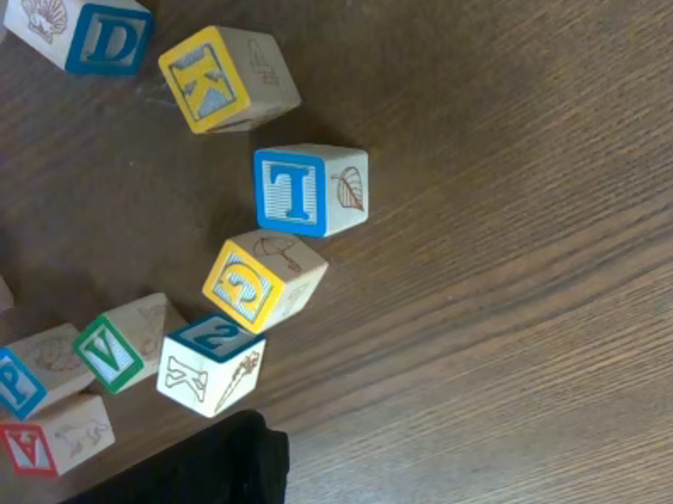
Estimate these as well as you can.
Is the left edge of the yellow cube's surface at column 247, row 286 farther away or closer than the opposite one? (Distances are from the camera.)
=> Farther away
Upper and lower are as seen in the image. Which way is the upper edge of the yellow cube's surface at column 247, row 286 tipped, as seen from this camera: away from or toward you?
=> Toward me
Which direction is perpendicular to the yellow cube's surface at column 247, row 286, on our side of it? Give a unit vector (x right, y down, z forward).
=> [-0.54, 0.26, -0.80]
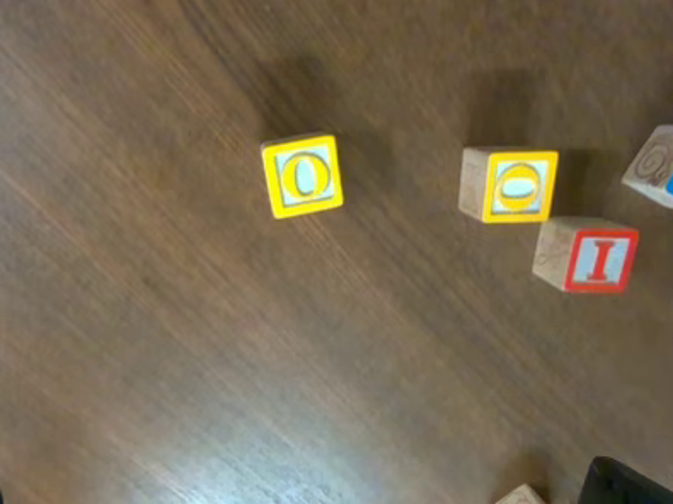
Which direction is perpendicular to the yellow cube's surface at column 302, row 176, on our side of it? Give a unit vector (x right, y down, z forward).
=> [0.16, 0.27, -0.95]
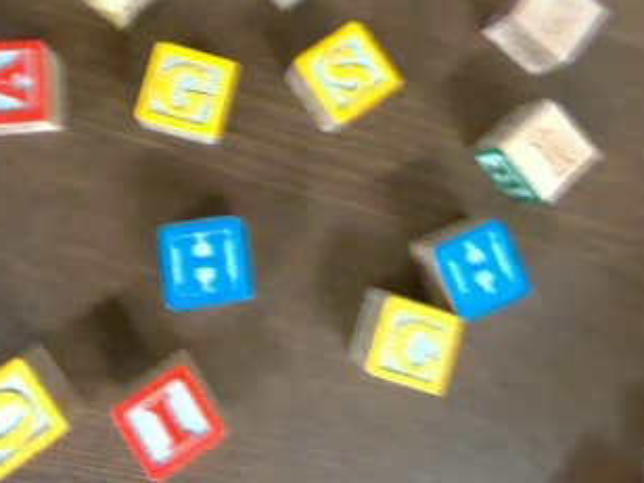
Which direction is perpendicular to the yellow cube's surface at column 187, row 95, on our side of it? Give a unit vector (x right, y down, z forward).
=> [0.16, 0.02, -0.99]
